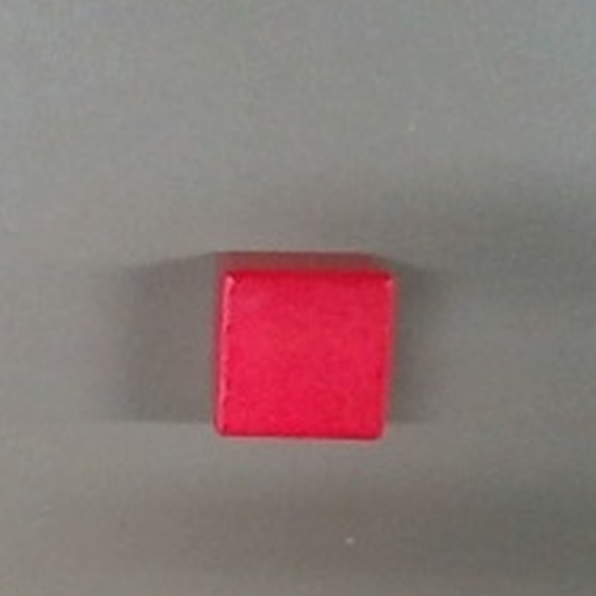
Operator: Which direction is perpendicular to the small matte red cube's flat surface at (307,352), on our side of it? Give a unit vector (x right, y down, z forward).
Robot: [0.10, 0.07, -0.99]
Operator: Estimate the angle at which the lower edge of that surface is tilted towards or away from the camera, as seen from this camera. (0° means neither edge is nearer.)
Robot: away by 7 degrees
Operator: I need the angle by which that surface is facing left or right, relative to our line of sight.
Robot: right by 6 degrees
